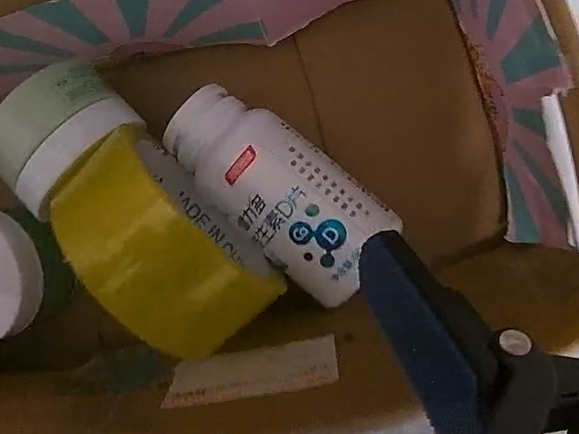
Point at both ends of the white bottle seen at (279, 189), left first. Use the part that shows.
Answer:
(185, 102) and (371, 276)
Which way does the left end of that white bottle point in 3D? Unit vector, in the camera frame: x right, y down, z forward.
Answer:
(-0.72, -0.69, 0.08)
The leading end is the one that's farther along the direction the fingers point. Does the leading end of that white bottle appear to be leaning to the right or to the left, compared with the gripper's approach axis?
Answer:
To the left
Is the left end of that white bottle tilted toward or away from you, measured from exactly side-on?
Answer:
Away from me
